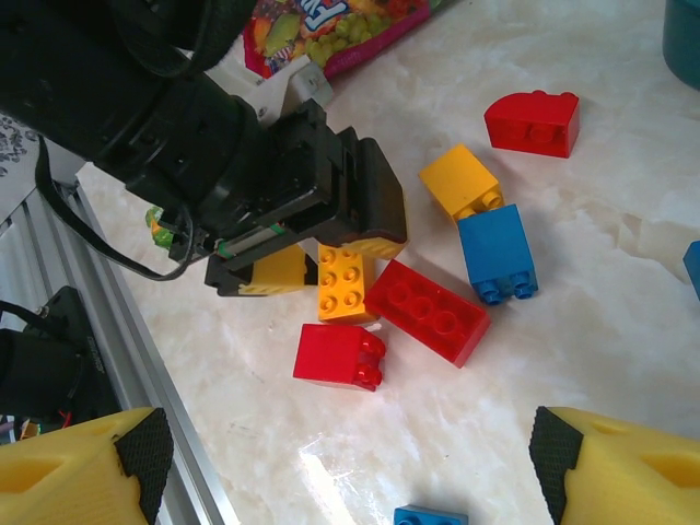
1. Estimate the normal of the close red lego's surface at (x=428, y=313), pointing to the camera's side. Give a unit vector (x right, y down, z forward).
x=-0.47, y=-0.35, z=-0.81
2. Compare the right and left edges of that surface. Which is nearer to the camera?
Right.
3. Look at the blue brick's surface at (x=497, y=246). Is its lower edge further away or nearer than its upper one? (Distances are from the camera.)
Nearer.
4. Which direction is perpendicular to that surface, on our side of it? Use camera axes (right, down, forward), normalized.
x=-0.44, y=-0.38, z=-0.81
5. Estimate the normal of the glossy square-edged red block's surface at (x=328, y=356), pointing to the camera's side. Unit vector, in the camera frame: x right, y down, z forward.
x=-0.44, y=-0.37, z=-0.82
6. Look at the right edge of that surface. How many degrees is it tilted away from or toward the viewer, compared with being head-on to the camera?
Toward by 29 deg.
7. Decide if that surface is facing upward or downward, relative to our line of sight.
Up.
